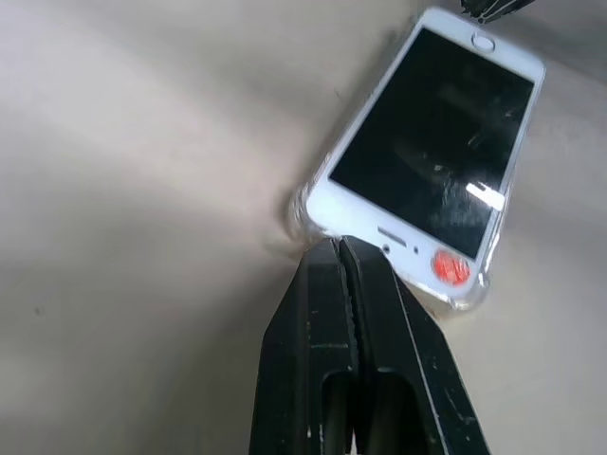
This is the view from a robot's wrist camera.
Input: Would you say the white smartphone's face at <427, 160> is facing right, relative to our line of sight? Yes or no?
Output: yes
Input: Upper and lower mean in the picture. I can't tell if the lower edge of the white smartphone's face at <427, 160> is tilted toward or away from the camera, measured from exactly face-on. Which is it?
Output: toward
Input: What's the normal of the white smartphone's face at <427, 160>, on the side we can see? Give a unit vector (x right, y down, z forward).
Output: (0.16, -0.43, -0.89)
